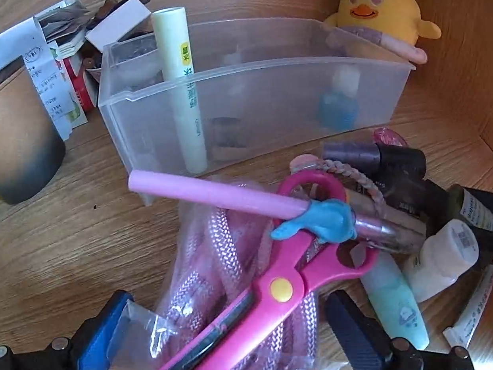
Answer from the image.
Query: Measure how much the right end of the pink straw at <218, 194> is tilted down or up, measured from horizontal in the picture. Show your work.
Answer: Ends: right <307, 214>; left <129, 177>
Result: Down by 12 deg.
